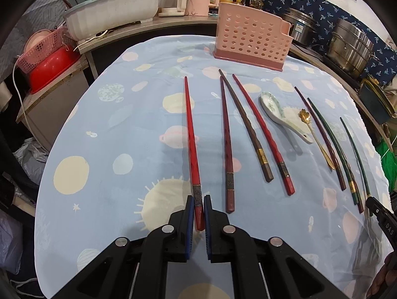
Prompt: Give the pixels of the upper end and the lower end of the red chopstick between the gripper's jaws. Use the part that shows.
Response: (185,76) and (201,230)

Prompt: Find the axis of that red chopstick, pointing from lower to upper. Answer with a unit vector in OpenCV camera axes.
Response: x=-0.10, y=-0.79, z=0.61

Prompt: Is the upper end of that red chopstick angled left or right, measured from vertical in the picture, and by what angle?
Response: Left by 6 deg

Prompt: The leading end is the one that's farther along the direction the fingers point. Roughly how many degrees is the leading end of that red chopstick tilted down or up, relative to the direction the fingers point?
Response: Up by 41 deg

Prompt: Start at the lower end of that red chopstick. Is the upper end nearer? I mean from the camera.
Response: Nope

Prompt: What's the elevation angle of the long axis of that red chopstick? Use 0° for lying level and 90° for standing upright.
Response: 4 deg

